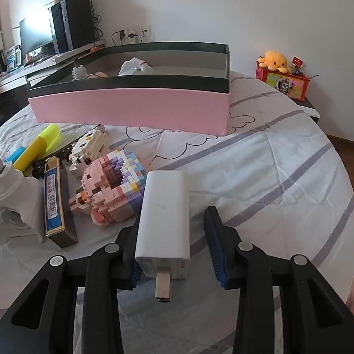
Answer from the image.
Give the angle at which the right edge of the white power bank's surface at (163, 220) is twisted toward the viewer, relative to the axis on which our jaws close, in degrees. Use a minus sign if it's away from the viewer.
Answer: 1
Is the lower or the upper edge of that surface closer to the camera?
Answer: Lower
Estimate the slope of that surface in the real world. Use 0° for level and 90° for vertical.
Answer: 3°
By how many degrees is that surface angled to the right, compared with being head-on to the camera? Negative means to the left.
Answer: -5
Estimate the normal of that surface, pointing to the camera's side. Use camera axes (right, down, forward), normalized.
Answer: (-0.01, -0.71, -0.71)
